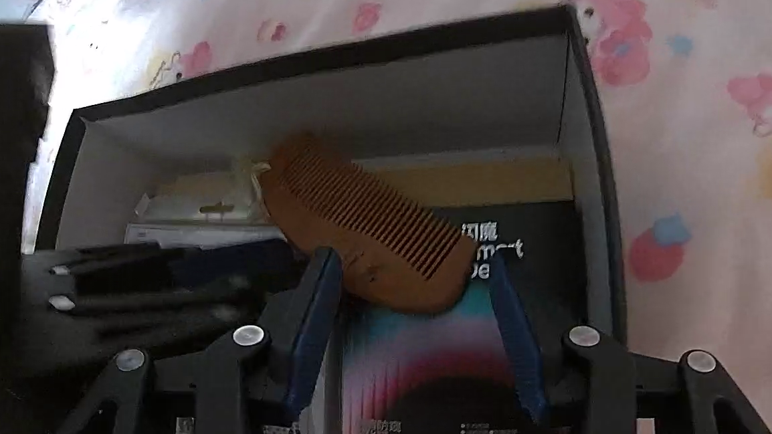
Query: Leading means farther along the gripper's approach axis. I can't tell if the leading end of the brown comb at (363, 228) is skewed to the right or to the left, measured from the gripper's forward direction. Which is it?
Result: to the left
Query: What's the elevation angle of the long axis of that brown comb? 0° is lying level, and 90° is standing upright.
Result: 1°
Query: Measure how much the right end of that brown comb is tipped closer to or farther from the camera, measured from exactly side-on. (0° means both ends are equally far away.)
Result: closer to the camera by 28°
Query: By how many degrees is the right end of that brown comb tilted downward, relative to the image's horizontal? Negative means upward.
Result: 36
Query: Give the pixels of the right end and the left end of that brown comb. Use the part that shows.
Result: (460, 295) and (269, 157)
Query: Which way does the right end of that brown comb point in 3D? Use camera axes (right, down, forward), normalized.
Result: [0.75, 0.51, -0.41]
